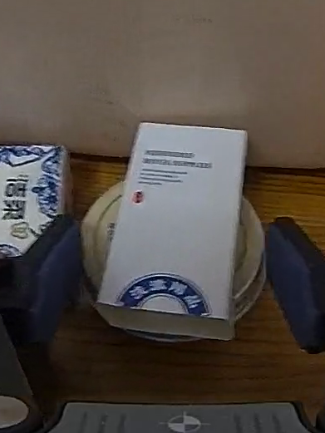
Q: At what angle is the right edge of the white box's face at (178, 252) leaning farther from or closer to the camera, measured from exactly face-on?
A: 1° closer to the camera
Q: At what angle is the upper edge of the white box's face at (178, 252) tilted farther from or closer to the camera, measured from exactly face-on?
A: 27° farther from the camera
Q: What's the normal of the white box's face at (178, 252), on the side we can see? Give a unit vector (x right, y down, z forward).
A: (-0.04, -0.50, -0.86)
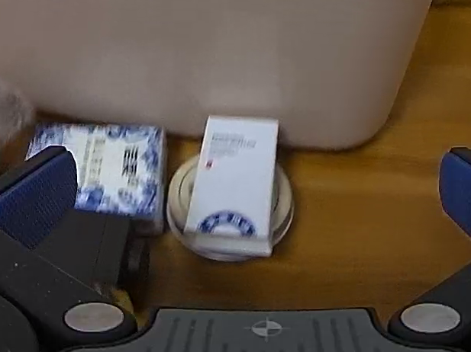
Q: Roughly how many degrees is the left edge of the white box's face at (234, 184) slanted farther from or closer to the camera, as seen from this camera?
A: 0°
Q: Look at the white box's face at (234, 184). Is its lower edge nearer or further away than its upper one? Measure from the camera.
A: nearer
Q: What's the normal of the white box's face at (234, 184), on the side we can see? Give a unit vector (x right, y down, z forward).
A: (0.01, -0.60, -0.80)
